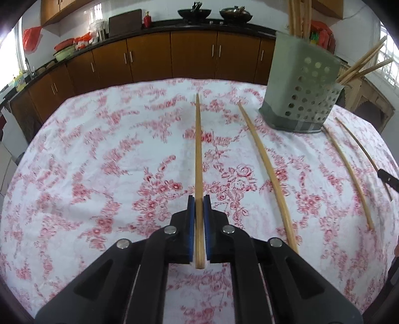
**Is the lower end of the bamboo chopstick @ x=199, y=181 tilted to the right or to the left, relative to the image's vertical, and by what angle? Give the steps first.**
Ends: lower x=200, y=268; upper x=197, y=93
Result: 1 deg to the right

